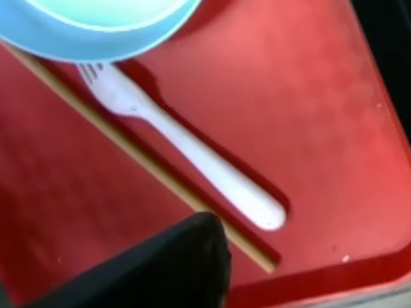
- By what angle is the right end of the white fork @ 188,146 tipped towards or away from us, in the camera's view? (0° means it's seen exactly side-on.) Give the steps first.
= Ends: right 283,223; left 83,62
Axis, left to right (right, down, forward): (0.74, 0.66, -0.15)
Result: Towards us by 10°.
